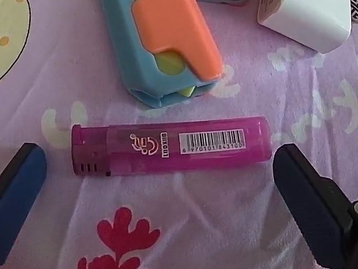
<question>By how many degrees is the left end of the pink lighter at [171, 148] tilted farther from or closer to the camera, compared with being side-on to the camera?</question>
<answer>closer to the camera by 8 degrees</answer>
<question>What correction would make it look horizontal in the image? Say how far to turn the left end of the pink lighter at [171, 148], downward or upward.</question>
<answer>turn it upward by 3 degrees</answer>
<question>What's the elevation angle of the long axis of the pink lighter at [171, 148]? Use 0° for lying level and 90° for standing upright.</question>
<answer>2 degrees</answer>
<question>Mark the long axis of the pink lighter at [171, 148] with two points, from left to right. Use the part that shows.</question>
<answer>[71, 151] and [270, 139]</answer>
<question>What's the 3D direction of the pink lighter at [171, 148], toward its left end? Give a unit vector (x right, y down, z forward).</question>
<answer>x=-0.99, y=0.05, z=-0.15</answer>
